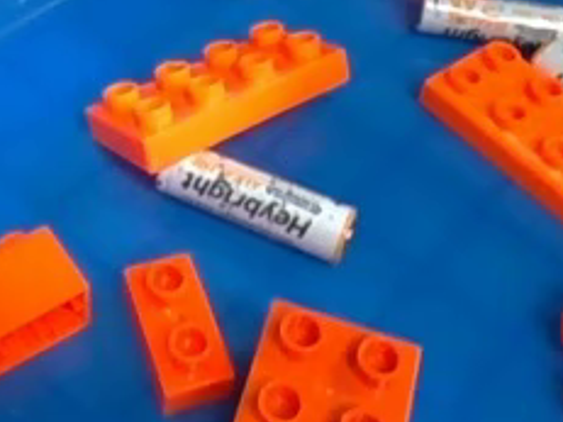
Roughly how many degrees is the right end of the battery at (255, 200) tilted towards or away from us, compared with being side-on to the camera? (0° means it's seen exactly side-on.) towards by 13°
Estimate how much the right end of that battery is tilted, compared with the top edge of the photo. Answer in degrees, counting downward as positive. 22
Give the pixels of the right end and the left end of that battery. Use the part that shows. (350, 239) and (162, 163)
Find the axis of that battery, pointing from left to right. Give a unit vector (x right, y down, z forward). x=0.91, y=0.36, z=-0.19
